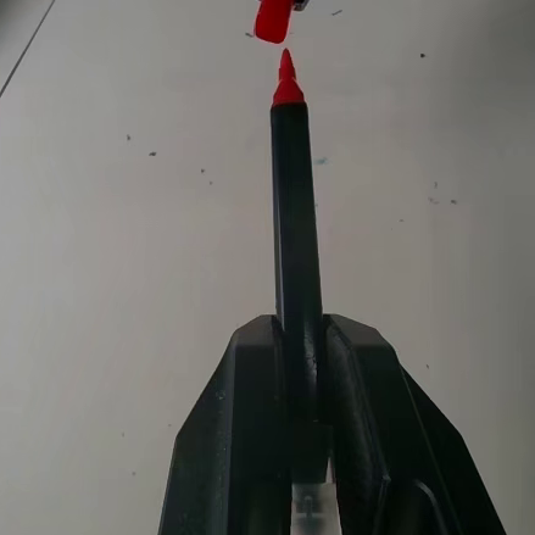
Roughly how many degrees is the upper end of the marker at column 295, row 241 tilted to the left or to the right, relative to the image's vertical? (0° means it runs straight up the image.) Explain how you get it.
Ends: upper column 283, row 49; lower column 306, row 421
Result: 4° to the left.
